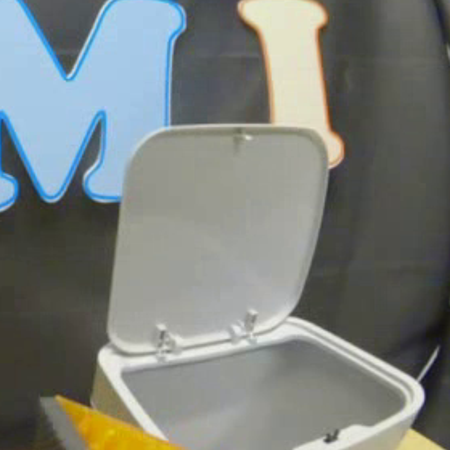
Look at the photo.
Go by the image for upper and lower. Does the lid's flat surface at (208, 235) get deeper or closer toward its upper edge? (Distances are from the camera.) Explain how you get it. Normal (right, down, forward): x=0.53, y=0.31, z=-0.79
Result: closer
